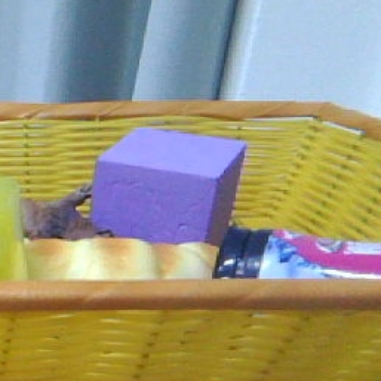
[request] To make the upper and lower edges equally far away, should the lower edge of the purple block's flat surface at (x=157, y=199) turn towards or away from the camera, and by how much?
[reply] turn it towards the camera by 16°
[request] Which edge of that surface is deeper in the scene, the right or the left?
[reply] left
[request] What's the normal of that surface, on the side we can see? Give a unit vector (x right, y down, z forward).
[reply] (-0.30, 0.25, -0.92)
